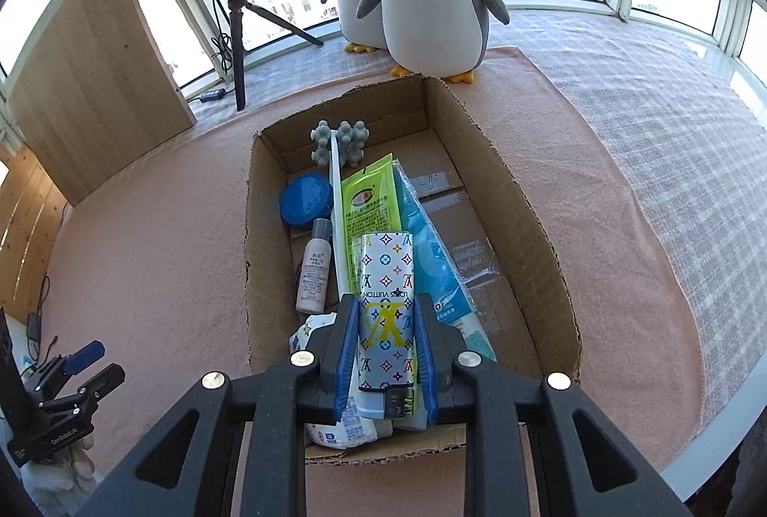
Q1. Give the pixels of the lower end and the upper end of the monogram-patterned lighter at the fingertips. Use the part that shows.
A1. (x=383, y=418) and (x=389, y=231)

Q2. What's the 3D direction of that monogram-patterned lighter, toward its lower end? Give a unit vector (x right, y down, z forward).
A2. [-0.03, 0.98, -0.18]

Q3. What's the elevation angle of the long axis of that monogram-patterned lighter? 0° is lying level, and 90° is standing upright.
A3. 13°

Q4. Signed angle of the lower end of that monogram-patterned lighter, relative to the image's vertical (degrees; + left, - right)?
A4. 2

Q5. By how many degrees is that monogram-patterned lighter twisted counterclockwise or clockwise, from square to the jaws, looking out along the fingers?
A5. Clockwise by 2°

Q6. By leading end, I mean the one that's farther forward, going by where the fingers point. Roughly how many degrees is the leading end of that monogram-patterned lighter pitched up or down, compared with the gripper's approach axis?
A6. Up by 59°

